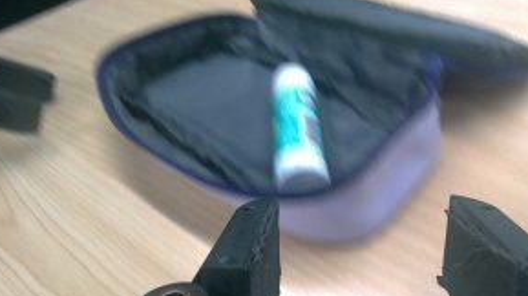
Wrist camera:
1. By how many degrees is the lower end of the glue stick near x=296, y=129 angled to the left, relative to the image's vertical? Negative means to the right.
-4
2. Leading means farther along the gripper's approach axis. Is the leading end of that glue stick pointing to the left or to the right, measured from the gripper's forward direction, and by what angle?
6 degrees to the left
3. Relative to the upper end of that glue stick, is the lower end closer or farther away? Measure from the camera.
closer
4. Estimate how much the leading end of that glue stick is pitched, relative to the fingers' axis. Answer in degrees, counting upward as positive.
26
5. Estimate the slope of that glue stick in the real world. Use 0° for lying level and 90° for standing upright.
4 degrees
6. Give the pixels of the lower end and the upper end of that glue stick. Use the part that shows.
x=301, y=192 and x=291, y=62
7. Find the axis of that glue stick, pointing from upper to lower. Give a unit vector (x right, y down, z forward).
(-0.03, 0.58, -0.82)
